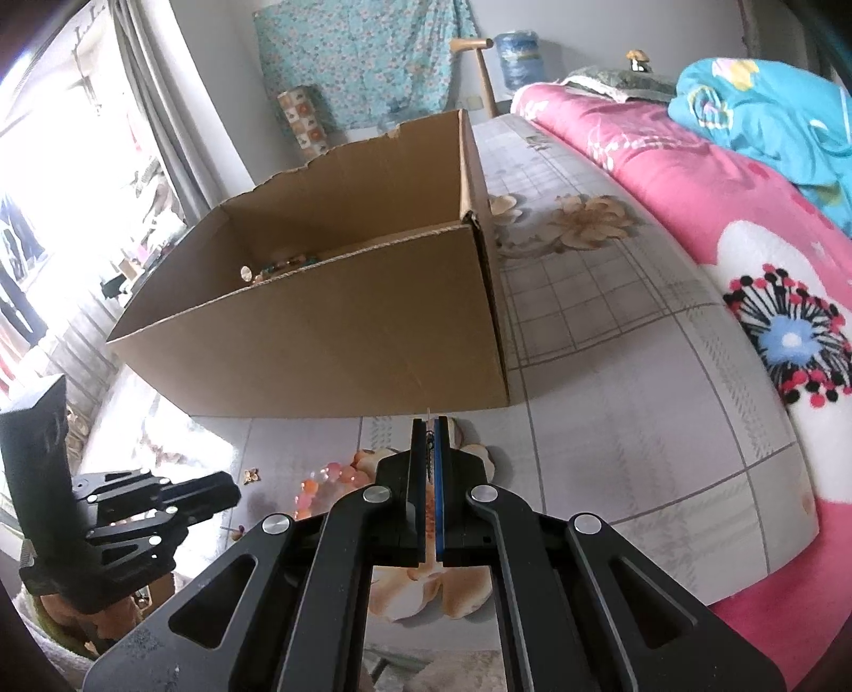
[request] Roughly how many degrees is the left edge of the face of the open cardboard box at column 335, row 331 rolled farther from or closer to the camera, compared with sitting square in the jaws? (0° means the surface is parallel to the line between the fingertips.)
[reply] 3 deg farther from the camera.
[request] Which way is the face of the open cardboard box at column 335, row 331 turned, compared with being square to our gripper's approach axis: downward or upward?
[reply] Downward.
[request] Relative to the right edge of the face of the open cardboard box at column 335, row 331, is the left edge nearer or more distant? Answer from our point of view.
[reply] More distant.
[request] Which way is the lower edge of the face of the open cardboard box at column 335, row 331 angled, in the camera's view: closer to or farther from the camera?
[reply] Farther from the camera.
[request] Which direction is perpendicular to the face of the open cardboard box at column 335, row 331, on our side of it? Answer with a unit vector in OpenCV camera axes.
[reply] (-0.07, 0.80, -0.60)
